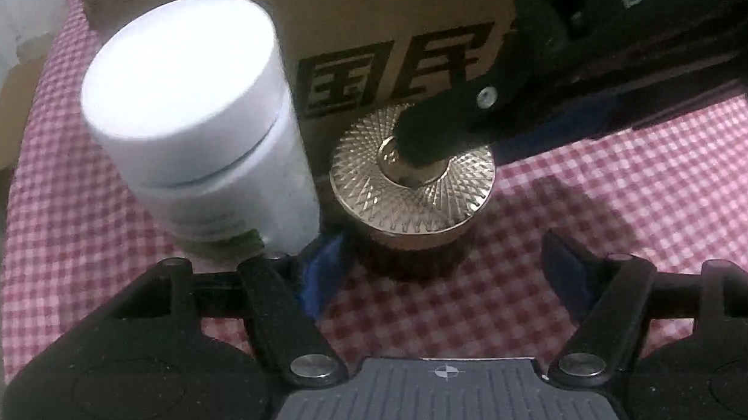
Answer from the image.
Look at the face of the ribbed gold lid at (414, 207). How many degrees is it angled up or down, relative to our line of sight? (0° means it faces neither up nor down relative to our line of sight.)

up by 27 degrees

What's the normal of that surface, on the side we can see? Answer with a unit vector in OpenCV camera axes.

(-0.07, -0.45, -0.89)

